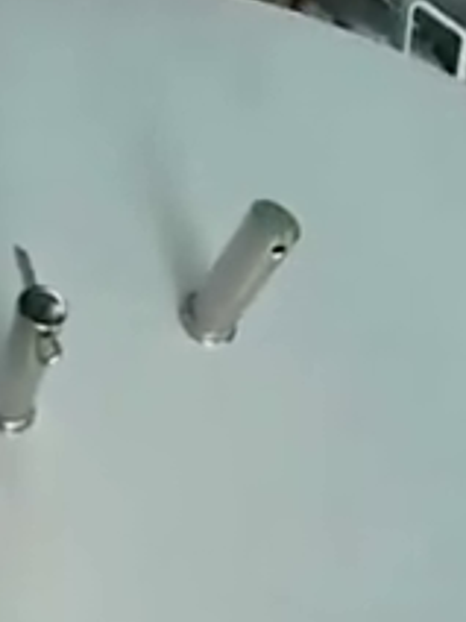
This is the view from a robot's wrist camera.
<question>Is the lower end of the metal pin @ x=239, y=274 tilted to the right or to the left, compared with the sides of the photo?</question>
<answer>Left.</answer>
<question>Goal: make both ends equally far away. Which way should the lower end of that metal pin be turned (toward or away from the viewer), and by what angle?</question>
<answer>Turn it 40° toward the viewer.</answer>
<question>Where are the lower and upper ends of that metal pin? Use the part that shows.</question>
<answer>x=193, y=337 and x=284, y=209</answer>
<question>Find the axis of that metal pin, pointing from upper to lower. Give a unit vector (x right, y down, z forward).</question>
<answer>x=-0.47, y=0.57, z=0.68</answer>
